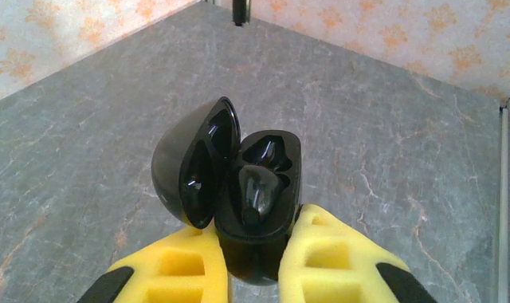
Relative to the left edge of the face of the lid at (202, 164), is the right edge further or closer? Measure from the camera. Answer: further
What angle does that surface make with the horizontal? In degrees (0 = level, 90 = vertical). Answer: 65 degrees
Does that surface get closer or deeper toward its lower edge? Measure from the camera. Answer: closer
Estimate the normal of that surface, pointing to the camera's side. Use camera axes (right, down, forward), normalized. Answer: (0.92, -0.14, -0.36)
